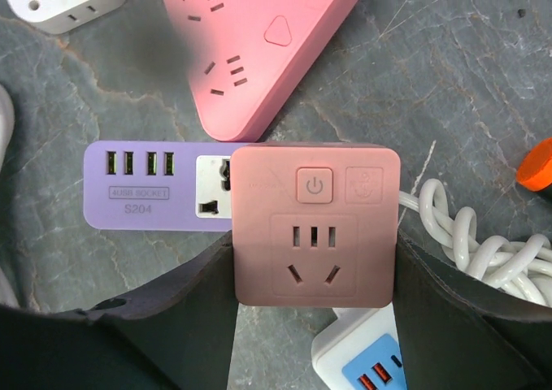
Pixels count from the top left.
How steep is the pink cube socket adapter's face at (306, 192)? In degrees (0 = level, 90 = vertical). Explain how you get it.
Normal (right, down, forward): x=-0.13, y=0.02, z=-0.99
Up: x=-0.10, y=0.01, z=-0.99
Result: 1 degree
